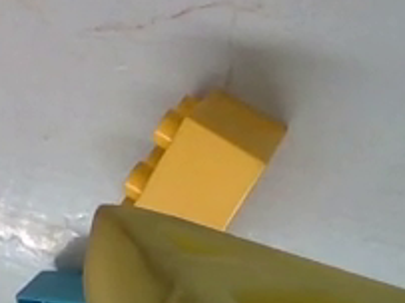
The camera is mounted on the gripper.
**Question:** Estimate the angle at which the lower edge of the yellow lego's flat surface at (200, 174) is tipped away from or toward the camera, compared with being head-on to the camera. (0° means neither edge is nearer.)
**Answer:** away by 17 deg

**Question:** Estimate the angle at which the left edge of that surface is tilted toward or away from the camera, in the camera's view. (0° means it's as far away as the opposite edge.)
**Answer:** away by 14 deg

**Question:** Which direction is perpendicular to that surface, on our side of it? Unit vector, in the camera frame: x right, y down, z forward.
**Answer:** (-0.22, 0.26, -0.94)

